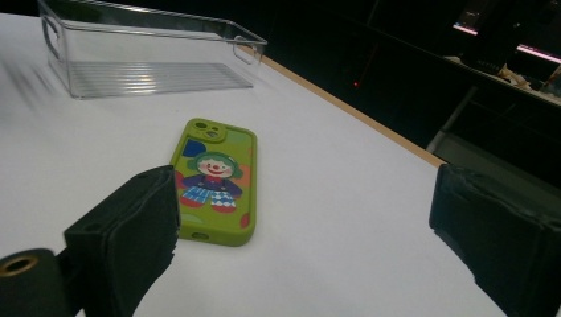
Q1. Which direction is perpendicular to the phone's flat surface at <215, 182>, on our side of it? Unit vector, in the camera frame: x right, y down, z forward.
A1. x=0.29, y=-0.79, z=-0.53

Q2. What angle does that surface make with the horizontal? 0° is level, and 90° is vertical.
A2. 0 deg.

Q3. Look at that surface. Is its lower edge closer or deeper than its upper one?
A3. Closer.

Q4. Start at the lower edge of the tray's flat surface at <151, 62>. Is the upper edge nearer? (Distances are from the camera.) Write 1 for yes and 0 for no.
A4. 1

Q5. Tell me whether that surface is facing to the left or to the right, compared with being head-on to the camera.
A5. To the right.

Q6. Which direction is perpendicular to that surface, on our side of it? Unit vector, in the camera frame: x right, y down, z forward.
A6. x=0.63, y=0.67, z=-0.39

